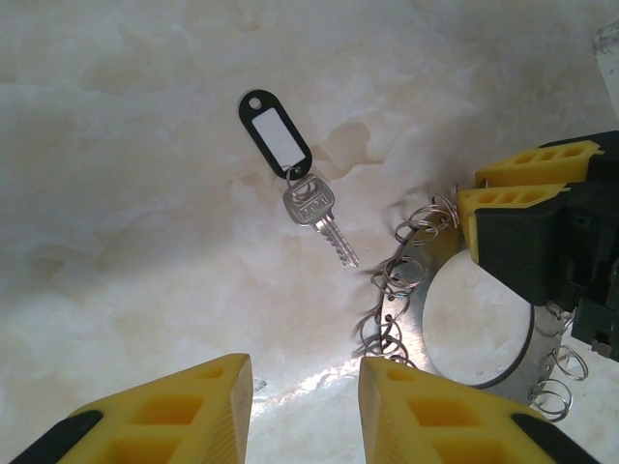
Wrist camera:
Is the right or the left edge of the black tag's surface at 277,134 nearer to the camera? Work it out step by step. Normal (right, down, forward): (0.31, -0.02, -0.95)
Result: Left
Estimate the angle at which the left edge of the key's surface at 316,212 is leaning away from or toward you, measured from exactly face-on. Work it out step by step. Normal (right, down, forward): (0.33, 0.01, -0.94)
Result: Toward by 20°
